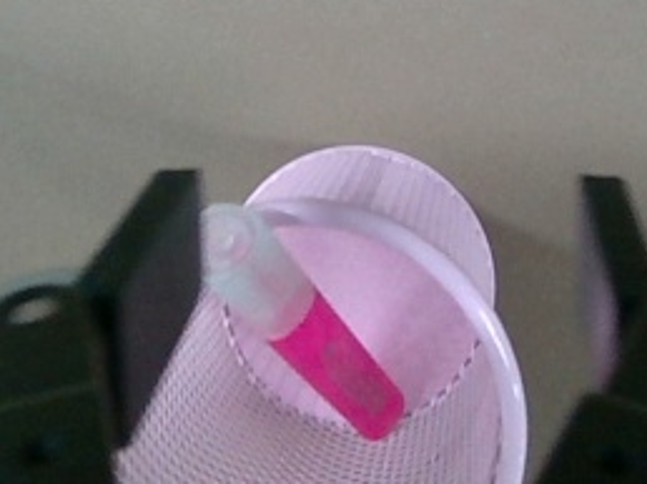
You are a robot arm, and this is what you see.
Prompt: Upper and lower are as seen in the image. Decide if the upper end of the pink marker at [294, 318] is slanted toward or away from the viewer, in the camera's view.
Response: toward

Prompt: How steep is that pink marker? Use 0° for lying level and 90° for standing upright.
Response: 52°

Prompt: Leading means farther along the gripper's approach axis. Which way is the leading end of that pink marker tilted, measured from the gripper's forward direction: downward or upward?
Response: down

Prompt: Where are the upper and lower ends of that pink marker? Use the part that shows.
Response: [200, 214] and [392, 426]

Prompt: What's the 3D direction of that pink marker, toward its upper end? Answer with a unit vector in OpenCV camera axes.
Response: x=-0.31, y=-0.40, z=-0.87

